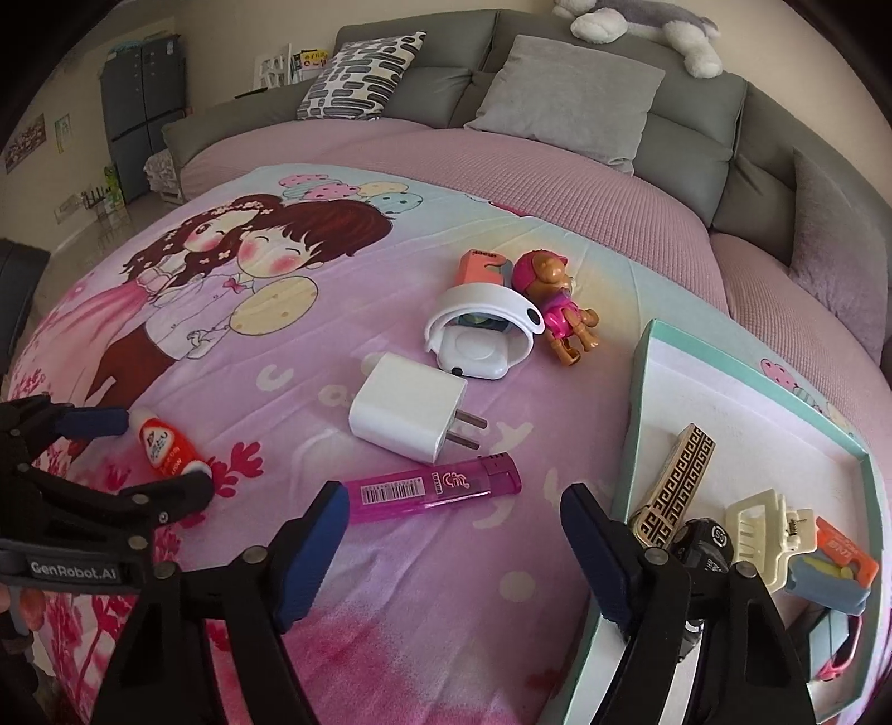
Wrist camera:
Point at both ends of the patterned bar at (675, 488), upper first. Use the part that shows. (704, 429) and (642, 544)
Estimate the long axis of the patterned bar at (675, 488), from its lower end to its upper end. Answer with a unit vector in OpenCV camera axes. (0.75, -0.47, 0.47)
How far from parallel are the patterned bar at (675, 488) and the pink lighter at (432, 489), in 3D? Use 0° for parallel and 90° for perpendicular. 26°
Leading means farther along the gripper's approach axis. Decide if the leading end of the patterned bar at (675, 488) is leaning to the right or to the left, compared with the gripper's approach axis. to the right
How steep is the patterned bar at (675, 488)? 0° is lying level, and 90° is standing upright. 0°
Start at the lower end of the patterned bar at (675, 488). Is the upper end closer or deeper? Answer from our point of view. deeper
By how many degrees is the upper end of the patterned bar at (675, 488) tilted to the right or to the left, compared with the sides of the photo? 28° to the right
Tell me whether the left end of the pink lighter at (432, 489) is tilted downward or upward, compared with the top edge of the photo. downward
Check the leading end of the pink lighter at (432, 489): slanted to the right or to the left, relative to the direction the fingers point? to the right
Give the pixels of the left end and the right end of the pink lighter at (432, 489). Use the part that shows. (346, 506) and (519, 467)
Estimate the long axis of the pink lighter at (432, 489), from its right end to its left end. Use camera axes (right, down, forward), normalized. (-0.96, 0.16, -0.22)
